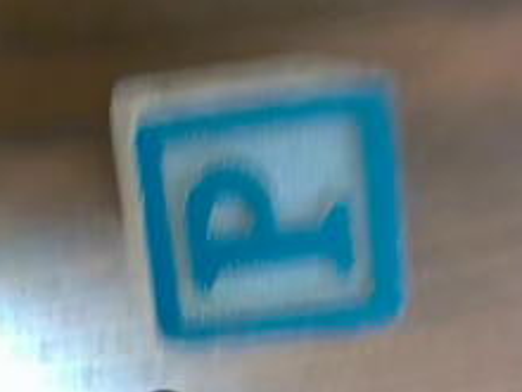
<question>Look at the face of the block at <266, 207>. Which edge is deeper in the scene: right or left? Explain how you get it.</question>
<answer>Normal (right, down, forward): x=0.24, y=0.19, z=-0.95
Result: the right edge</answer>
